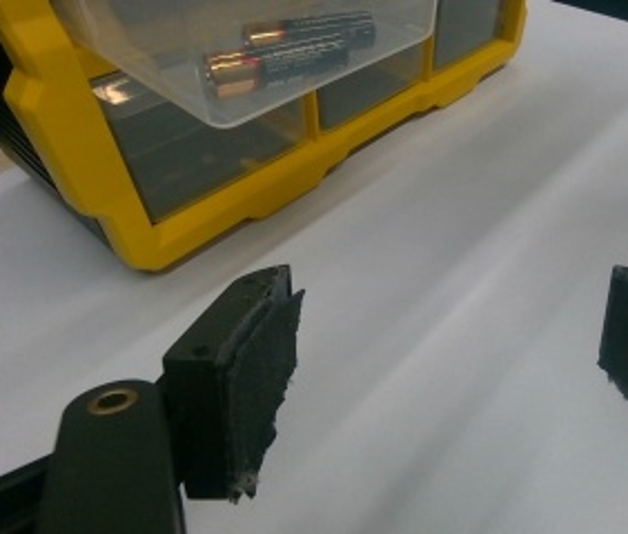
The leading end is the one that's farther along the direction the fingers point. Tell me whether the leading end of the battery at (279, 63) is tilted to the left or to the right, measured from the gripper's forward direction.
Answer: Right.
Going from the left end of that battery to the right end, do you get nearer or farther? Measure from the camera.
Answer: Farther.
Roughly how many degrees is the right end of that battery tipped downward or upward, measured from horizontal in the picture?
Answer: 13° up.
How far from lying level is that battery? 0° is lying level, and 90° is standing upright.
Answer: 7°.
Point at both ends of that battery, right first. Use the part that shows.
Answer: (348, 48) and (206, 79)
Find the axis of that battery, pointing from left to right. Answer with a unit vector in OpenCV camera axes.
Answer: [0.76, -0.44, 0.48]
